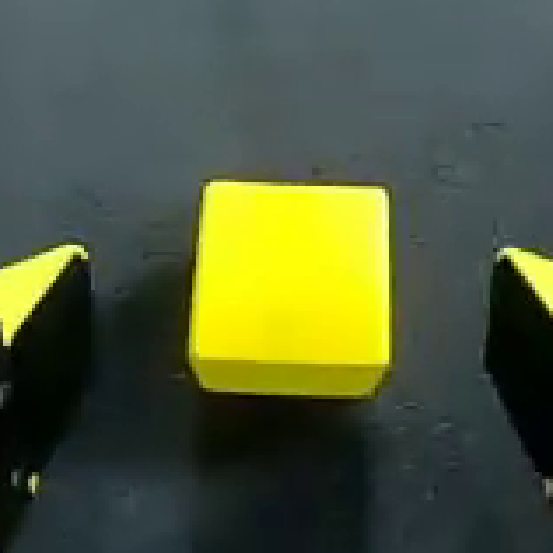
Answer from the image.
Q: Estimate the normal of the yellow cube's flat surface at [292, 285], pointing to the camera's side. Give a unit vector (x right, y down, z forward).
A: [0.00, -0.30, -0.95]
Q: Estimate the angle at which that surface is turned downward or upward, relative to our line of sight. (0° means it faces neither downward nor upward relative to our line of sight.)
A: 17 deg up
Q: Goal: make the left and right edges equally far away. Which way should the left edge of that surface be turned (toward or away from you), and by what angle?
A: turn it 1 deg away from me
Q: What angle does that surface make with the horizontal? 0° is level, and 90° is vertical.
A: 1 deg
